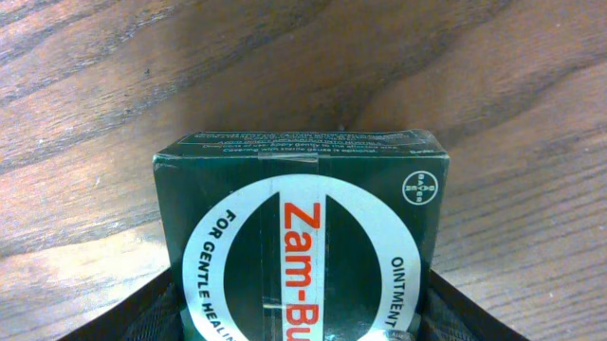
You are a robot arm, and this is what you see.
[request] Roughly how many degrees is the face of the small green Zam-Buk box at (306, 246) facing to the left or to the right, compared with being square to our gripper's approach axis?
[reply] left by 1 degree
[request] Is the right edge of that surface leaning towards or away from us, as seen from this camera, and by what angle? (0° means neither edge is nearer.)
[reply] 0 degrees
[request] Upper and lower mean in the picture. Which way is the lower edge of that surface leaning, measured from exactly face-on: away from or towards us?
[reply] away
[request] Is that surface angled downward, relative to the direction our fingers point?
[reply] nope
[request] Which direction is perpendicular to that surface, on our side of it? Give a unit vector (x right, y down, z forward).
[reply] x=-0.01, y=0.29, z=-0.96
